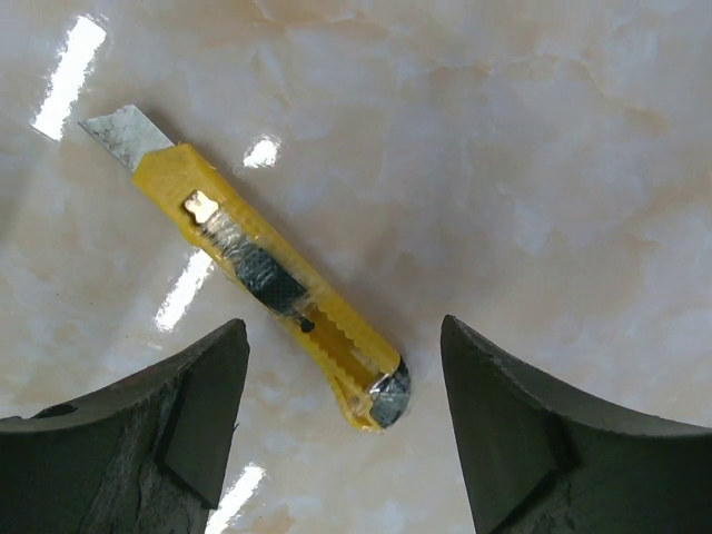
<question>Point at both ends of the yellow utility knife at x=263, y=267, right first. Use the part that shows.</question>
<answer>x=407, y=408 and x=101, y=106</answer>
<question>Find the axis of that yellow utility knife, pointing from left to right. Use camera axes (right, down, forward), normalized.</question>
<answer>[0.67, 0.71, 0.22]</answer>
